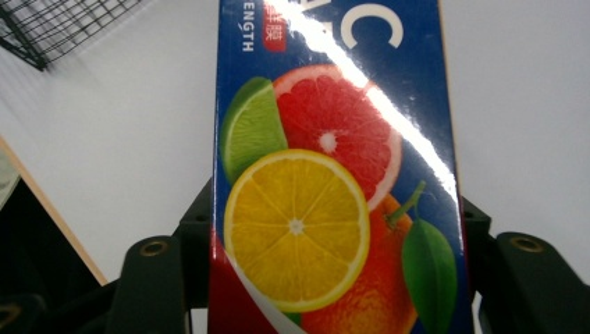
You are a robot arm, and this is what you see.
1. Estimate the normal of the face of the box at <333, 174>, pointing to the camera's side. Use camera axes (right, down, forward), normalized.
(-0.03, -0.17, -0.98)
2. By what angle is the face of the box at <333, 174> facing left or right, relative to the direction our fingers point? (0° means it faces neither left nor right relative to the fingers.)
2° left
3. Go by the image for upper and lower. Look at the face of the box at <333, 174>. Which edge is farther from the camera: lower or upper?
upper
